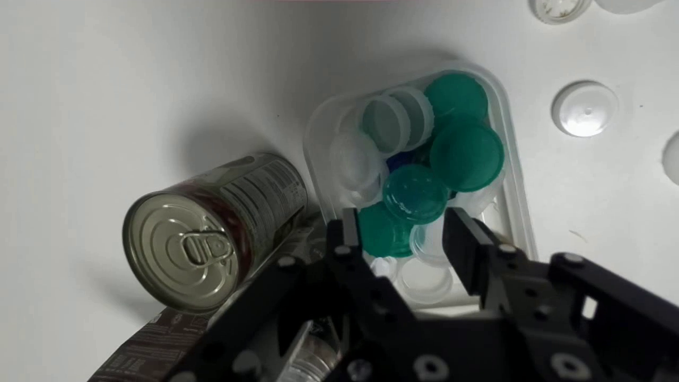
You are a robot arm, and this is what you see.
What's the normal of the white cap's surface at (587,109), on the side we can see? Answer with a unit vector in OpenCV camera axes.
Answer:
x=-0.11, y=0.33, z=-0.94
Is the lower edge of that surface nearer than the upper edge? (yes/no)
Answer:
No
